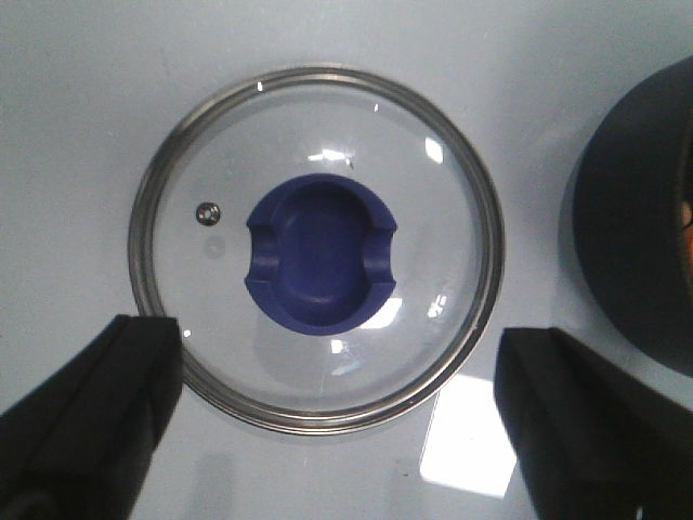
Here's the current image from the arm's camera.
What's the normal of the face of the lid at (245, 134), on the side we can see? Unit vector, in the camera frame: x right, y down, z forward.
[0.06, 0.05, -1.00]
